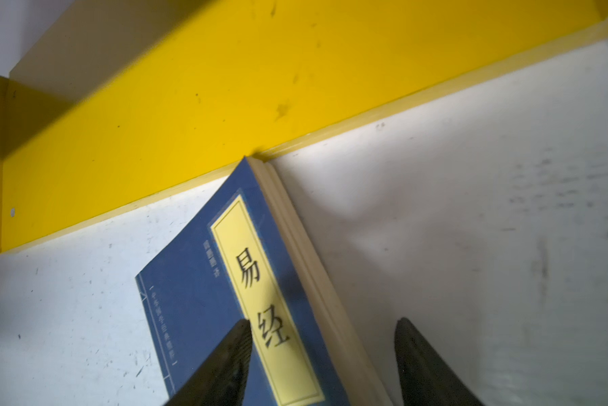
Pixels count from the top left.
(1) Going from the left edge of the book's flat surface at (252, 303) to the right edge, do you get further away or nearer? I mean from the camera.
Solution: nearer
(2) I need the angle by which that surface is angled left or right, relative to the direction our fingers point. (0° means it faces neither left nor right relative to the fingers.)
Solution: 32° left
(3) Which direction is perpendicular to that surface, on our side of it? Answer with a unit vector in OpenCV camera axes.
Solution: x=-0.55, y=-0.02, z=-0.84
